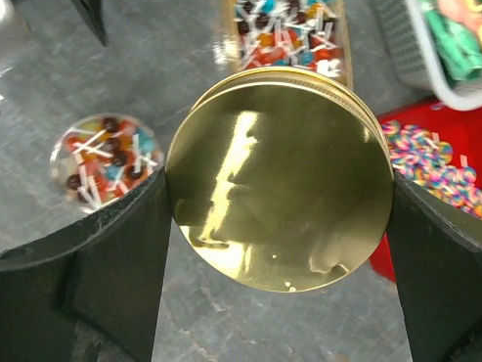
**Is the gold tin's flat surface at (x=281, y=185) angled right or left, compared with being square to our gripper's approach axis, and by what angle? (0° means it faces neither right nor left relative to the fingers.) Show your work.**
Normal (right, down, forward): [-0.18, 0.43, -0.88]
Fingers: [0.06, -0.84, 0.54]
Result: Left by 5°.

